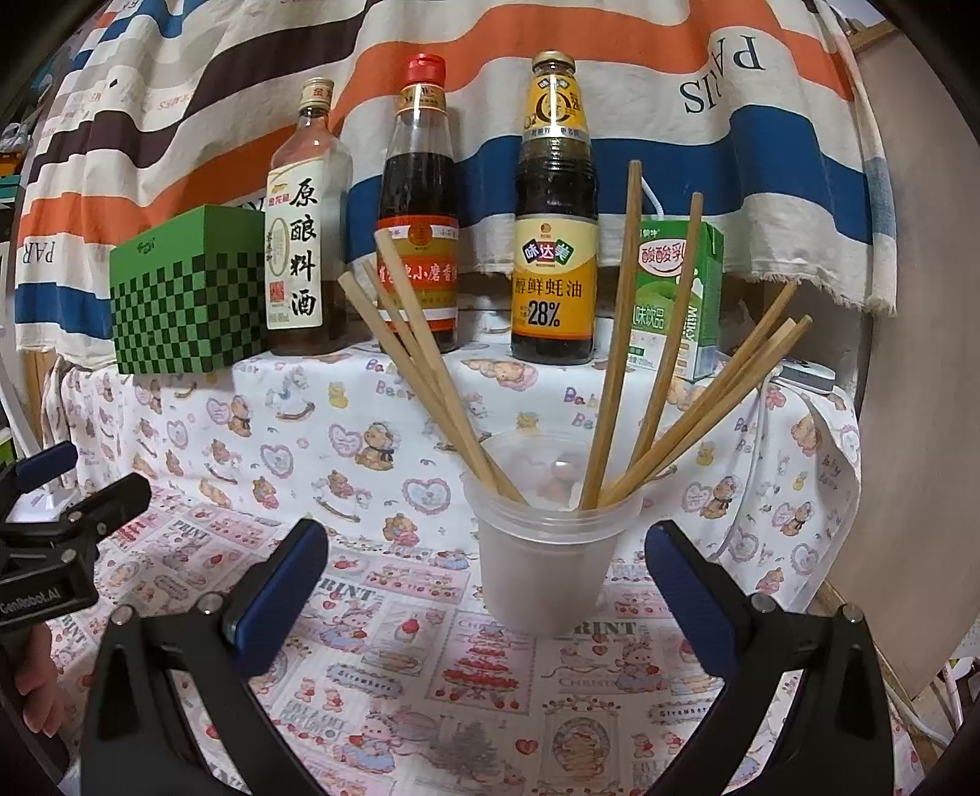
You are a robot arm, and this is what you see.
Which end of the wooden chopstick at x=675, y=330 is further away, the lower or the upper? lower
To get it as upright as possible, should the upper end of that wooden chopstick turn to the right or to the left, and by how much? turn it 8° left
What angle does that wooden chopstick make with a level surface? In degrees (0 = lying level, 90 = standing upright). 80°
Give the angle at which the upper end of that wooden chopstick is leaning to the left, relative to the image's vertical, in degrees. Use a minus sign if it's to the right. -13
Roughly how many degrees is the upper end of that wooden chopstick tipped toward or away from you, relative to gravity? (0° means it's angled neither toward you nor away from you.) 6° toward
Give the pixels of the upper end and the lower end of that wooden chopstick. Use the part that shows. x=699, y=192 and x=636, y=466
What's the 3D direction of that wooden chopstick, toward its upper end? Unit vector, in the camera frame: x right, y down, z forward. (0.11, -0.91, -0.40)
